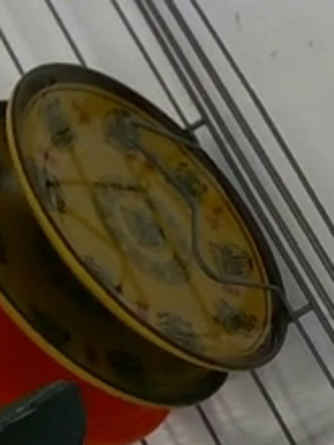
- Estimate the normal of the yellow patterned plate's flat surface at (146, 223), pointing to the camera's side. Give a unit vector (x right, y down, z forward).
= x=0.63, y=-0.55, z=-0.55
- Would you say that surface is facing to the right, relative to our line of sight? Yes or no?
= yes
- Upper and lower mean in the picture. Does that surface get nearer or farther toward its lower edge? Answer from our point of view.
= nearer
